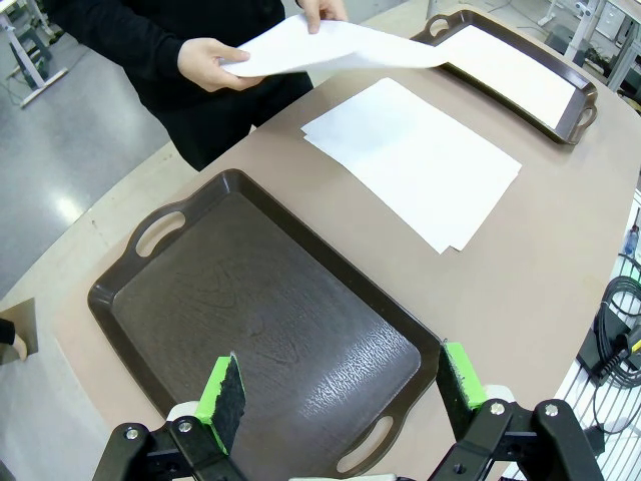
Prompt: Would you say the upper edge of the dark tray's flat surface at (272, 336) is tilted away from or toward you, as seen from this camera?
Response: away

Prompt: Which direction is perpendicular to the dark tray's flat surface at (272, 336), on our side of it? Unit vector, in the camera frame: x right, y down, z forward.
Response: (-0.03, -0.44, -0.90)

